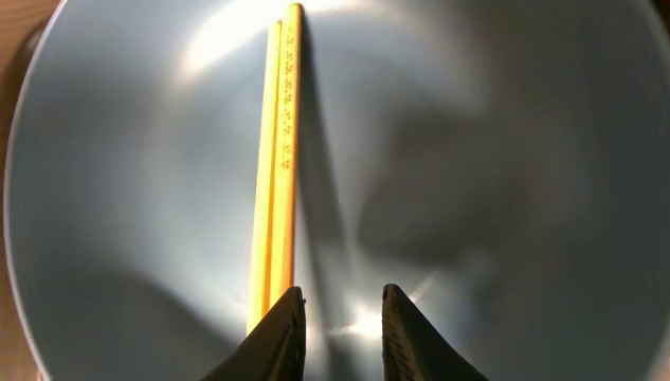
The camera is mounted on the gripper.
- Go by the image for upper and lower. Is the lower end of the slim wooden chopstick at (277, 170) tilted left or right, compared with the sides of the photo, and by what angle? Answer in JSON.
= {"direction": "left", "degrees": 3}
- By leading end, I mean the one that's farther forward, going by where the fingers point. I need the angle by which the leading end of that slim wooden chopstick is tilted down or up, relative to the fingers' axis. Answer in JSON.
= {"direction": "up", "degrees": 47}
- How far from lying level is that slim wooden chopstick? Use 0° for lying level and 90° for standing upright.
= 16 degrees
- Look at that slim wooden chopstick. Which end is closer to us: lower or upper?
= lower
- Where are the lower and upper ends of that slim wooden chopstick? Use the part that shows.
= (269, 332) and (286, 2)
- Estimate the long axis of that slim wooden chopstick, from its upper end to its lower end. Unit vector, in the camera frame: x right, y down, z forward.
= x=0.00, y=0.95, z=-0.31
